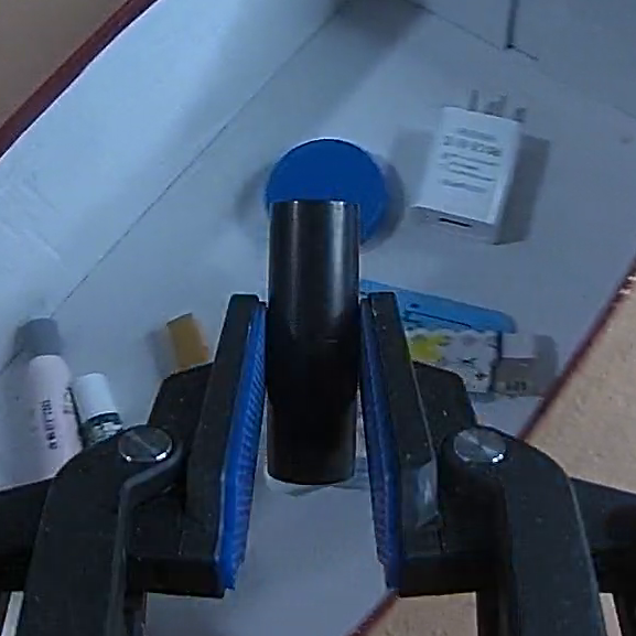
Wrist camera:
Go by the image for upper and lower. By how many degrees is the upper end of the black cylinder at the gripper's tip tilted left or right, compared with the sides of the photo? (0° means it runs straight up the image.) 0 degrees
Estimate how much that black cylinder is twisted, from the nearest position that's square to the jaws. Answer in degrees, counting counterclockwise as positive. 0
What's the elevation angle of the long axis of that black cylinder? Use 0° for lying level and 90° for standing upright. 21 degrees
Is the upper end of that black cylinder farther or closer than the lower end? closer
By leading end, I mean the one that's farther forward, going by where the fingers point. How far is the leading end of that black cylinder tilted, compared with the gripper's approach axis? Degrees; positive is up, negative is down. 66
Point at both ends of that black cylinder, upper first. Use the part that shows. (313, 200) and (312, 484)
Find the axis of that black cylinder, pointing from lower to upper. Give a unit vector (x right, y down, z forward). [0.00, -0.99, -0.10]
